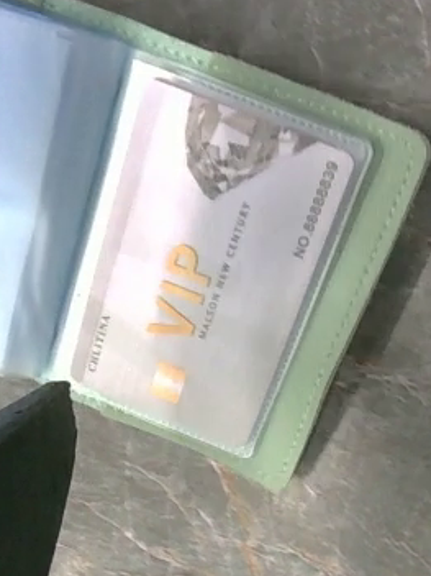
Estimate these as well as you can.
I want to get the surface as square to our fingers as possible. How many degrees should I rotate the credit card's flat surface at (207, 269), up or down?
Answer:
turn it 31 deg down
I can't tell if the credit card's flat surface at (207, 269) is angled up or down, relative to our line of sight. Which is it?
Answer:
down
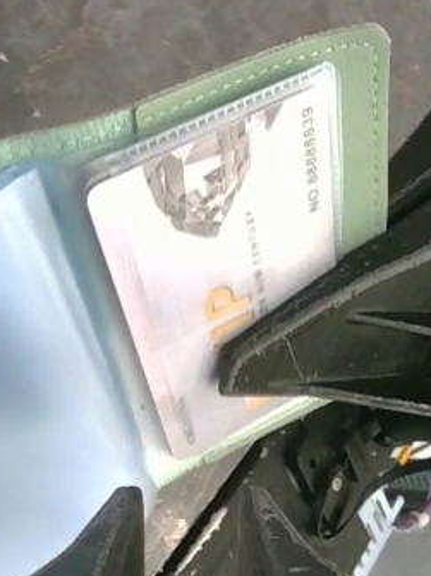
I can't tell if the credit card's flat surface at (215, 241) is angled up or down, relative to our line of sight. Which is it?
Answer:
down
